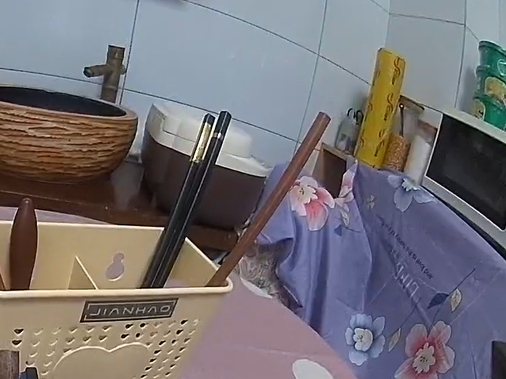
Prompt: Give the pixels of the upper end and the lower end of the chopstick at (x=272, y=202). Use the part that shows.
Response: (x=326, y=114) and (x=210, y=288)

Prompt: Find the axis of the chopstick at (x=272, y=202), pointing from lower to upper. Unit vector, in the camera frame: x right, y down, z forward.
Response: x=0.58, y=-0.80, z=0.13

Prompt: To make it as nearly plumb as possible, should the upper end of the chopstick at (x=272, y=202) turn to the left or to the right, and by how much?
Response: Turn it 15° left

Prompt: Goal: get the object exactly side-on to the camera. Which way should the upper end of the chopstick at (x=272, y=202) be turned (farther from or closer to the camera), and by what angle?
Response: Turn it 8° closer to the camera

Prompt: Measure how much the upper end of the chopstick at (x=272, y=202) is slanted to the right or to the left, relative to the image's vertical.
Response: 33° right

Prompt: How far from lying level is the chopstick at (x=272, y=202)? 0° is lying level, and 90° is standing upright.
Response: 66°

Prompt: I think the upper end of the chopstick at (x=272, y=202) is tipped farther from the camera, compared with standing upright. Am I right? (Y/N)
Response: Y

